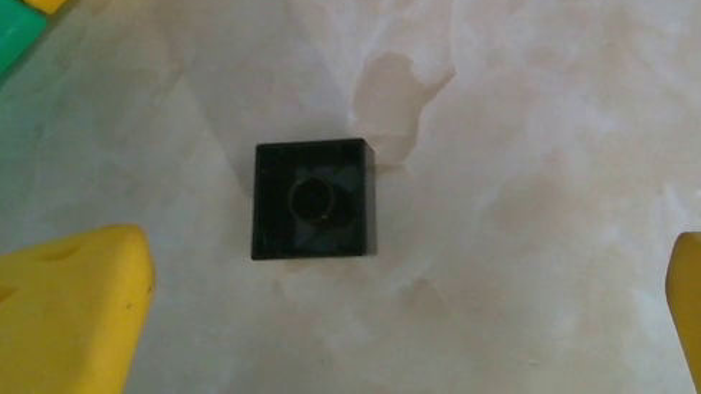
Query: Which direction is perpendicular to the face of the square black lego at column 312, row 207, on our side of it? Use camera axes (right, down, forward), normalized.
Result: x=-0.20, y=-0.12, z=-0.97
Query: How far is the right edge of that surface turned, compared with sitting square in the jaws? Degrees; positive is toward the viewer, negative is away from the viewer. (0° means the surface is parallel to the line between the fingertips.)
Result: 6
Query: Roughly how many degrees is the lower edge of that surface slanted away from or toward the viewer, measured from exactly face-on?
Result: 6° toward
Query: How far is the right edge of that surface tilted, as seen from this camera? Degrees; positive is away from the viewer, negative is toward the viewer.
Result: -15
